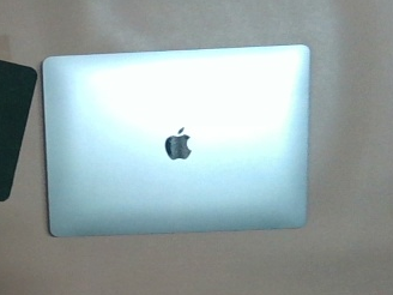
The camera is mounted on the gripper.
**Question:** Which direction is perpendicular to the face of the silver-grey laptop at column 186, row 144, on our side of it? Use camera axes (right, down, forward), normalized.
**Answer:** x=0.29, y=0.03, z=-0.96

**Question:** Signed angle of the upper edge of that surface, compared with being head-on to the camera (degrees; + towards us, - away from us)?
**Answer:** 1

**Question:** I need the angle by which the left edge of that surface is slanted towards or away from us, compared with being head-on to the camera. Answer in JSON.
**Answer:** {"direction": "towards", "degrees": 16}

